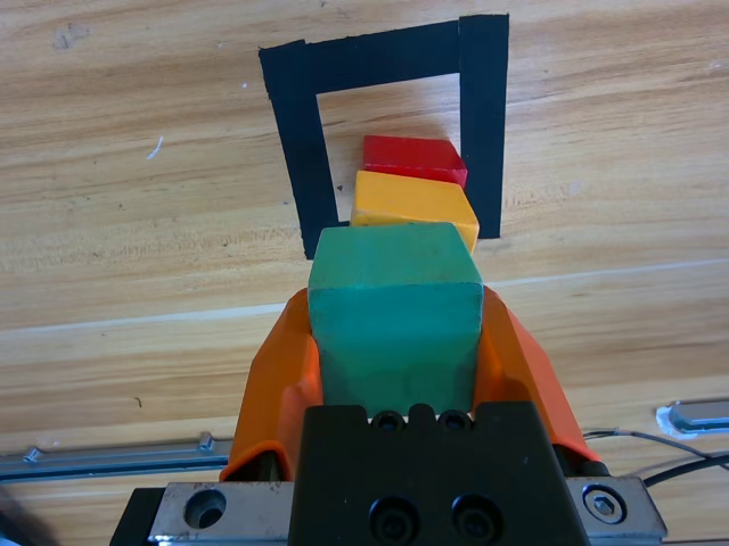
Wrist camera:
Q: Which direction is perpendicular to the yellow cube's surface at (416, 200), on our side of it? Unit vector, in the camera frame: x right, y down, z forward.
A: x=0.08, y=-0.82, z=-0.57
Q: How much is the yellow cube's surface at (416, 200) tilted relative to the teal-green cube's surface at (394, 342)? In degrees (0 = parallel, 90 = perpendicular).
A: 79°
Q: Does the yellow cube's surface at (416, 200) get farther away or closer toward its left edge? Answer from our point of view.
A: closer
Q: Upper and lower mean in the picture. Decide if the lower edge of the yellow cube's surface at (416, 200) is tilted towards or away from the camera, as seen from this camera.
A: towards
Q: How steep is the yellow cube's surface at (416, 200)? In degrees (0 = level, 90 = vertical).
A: 88°
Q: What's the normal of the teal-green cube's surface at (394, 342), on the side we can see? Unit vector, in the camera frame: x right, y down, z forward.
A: x=0.01, y=0.40, z=-0.92
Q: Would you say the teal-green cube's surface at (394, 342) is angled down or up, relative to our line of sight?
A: down
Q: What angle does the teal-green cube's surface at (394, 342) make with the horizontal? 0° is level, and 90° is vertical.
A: 9°
